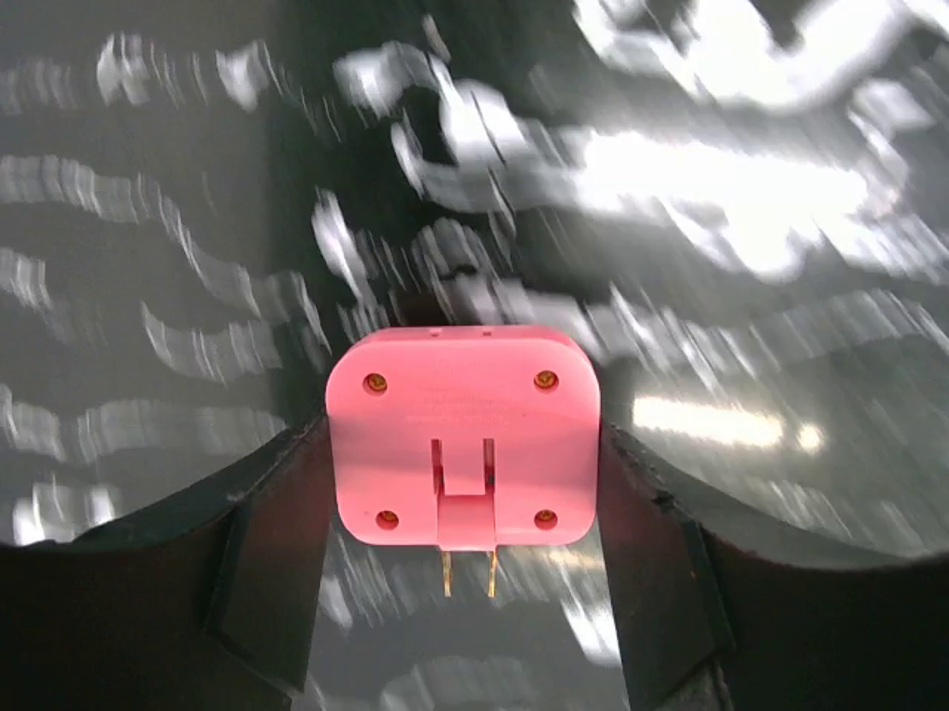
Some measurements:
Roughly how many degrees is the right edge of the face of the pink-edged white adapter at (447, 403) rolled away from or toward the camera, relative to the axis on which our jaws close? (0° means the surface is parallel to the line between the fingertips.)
toward by 3 degrees

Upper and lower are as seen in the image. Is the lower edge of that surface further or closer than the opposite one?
further

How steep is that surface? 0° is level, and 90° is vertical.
2 degrees

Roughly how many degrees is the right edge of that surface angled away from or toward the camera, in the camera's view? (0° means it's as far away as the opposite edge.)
toward by 6 degrees

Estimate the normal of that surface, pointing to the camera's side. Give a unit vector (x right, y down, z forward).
(-0.05, 0.27, -0.96)

